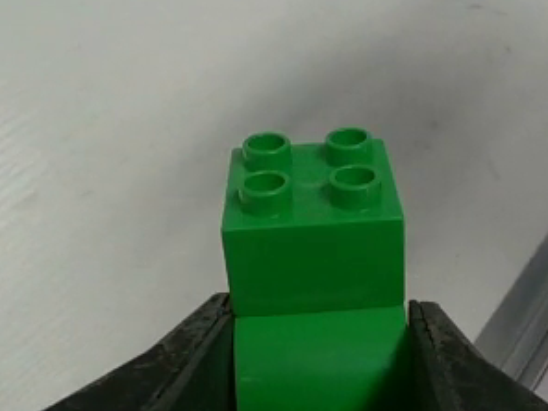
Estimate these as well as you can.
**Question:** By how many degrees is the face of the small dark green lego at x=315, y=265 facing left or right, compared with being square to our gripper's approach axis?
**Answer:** 6° right

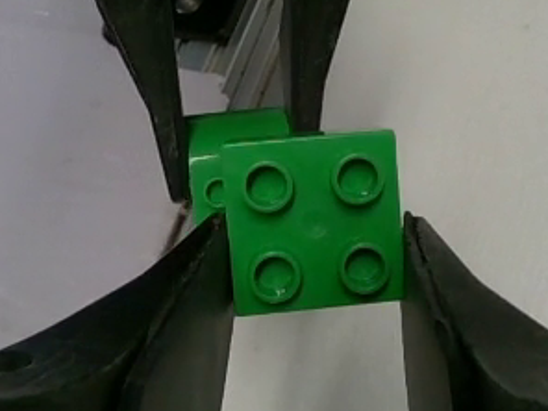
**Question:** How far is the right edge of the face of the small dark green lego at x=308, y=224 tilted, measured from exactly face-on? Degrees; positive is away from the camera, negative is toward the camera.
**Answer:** -1

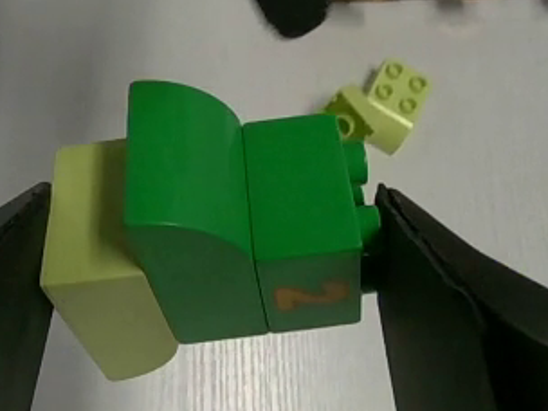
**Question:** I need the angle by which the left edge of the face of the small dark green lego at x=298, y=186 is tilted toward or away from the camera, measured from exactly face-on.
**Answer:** 1° away

